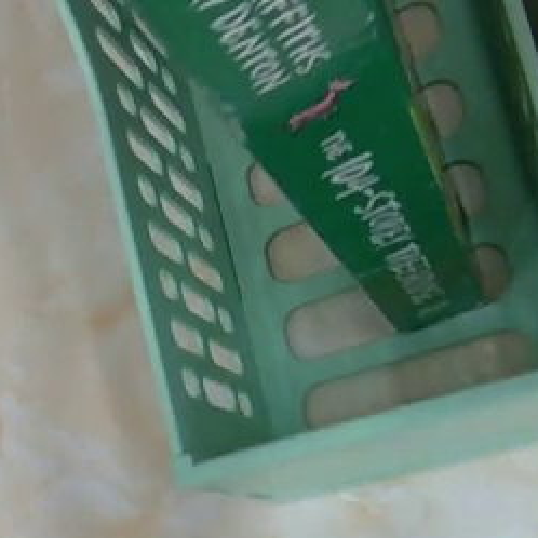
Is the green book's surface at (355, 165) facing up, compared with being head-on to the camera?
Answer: no
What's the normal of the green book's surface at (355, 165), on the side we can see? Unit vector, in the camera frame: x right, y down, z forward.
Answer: (0.34, 0.88, -0.34)
